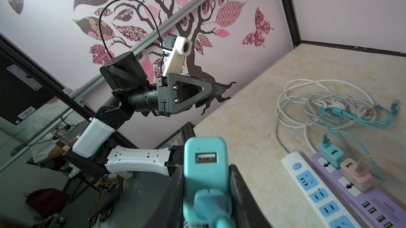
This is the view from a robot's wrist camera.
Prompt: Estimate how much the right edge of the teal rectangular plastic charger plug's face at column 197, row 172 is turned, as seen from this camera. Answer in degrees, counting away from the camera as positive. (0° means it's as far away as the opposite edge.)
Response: -4

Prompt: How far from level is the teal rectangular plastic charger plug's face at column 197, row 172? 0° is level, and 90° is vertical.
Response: 47 deg.

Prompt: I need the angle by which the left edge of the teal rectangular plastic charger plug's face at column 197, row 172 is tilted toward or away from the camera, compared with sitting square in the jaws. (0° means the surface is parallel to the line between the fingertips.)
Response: 1 deg away from the camera.

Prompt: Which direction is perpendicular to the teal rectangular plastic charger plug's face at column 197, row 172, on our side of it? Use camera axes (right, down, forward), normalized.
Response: (-0.04, -0.16, -0.99)

